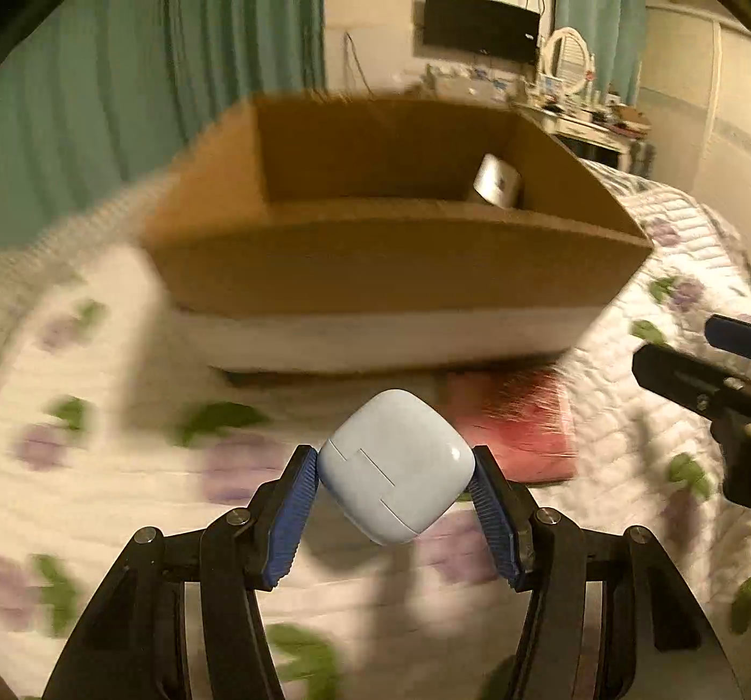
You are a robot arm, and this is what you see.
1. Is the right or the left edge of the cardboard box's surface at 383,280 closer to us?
Left.
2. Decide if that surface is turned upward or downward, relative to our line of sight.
Down.
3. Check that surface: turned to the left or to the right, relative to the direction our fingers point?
Right.
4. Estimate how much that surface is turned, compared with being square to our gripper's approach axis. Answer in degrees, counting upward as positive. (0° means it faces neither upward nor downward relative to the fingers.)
-41
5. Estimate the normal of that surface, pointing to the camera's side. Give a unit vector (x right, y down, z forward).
(0.10, 0.79, -0.60)
